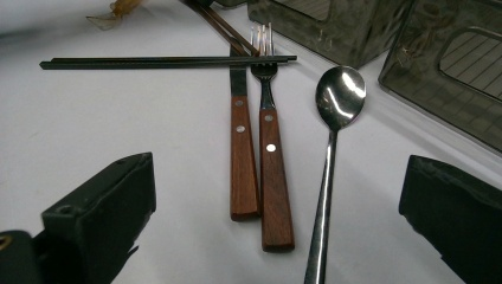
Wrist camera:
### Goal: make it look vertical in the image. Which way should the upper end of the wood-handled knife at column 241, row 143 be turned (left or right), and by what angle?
Turn it right by 3 degrees

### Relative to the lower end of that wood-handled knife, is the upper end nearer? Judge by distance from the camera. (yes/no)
No

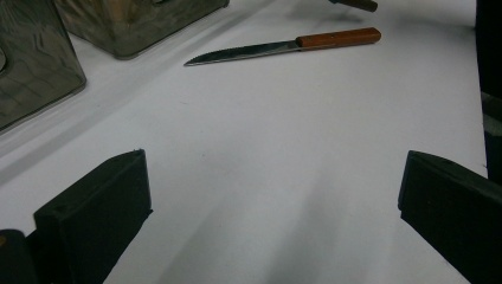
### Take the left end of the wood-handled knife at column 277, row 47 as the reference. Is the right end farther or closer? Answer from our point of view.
Farther

